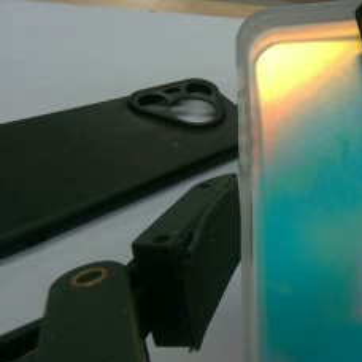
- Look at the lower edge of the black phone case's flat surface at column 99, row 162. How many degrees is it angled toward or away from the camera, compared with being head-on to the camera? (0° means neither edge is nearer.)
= 47 degrees toward the camera
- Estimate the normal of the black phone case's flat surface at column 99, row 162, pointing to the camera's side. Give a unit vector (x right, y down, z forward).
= [0.00, -0.69, -0.72]
